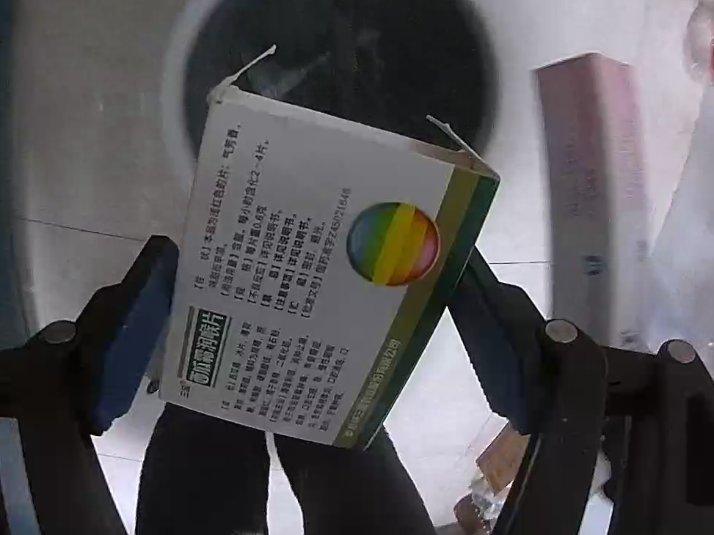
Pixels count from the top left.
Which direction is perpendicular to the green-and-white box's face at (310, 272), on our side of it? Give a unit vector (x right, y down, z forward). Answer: x=0.05, y=0.45, z=-0.89
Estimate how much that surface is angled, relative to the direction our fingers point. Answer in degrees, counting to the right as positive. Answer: -4
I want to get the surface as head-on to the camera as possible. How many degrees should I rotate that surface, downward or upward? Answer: Turn it upward by 27 degrees.
